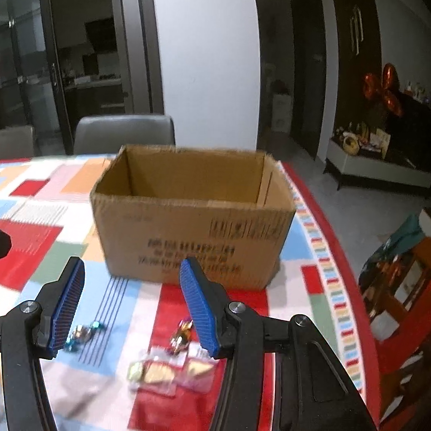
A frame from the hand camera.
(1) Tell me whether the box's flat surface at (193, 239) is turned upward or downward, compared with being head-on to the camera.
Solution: Down.
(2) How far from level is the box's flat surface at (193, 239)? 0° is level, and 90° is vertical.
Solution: 89°.
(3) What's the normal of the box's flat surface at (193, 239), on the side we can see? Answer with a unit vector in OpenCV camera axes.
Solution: (0.01, 0.63, -0.78)
